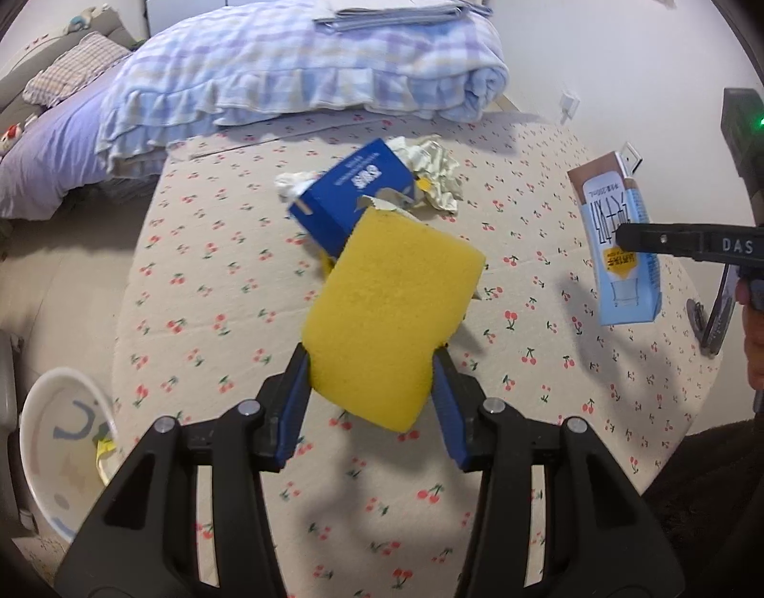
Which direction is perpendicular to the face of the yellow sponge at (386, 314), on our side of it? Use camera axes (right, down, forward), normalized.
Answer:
(0.02, -0.15, -0.99)
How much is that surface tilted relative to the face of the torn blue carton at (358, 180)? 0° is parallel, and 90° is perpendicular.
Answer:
32°
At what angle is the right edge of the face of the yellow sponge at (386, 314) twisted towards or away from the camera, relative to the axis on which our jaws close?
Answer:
2° towards
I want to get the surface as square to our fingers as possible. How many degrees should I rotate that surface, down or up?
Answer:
Turn it 28° down
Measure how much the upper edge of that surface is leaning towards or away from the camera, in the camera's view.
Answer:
6° away
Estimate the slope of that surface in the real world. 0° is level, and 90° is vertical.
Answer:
22°
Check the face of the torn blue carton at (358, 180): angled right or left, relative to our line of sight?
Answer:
Right
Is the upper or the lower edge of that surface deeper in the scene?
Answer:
Upper
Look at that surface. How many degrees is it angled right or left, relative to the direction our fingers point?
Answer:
34° right
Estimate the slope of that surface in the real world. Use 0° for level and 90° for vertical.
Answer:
33°
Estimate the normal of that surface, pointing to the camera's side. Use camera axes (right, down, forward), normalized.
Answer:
(0.55, -0.13, -0.82)
